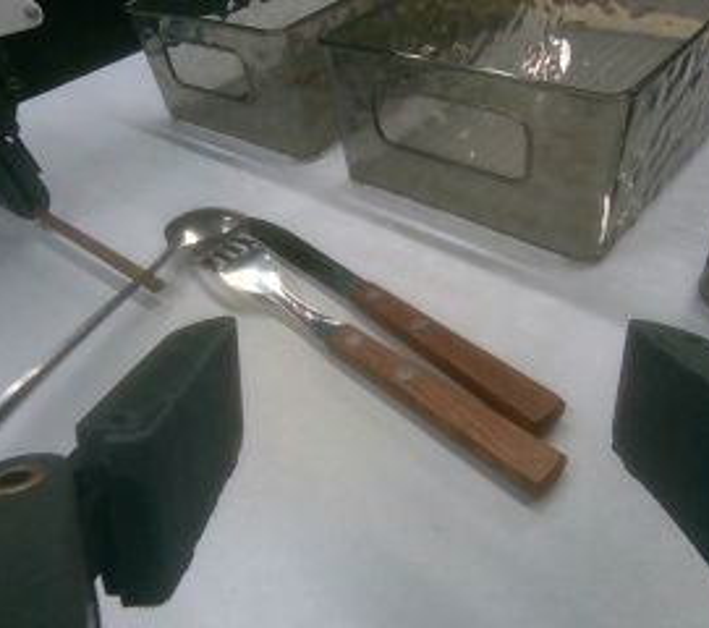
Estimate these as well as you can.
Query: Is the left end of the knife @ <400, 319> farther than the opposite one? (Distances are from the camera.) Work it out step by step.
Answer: Ends: left <249, 219>; right <555, 421>
Axis, right to left (right, down, forward): x=-0.62, y=-0.44, z=0.65
Result: yes
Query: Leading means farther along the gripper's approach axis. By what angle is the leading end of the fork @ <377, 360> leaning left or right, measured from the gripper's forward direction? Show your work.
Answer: Ends: left <208, 242>; right <553, 483>
Axis, right to left (right, down, forward): x=-0.65, y=-0.43, z=0.63
Fingers: x=0.03, y=-0.31, z=0.95
Result: left by 44 degrees
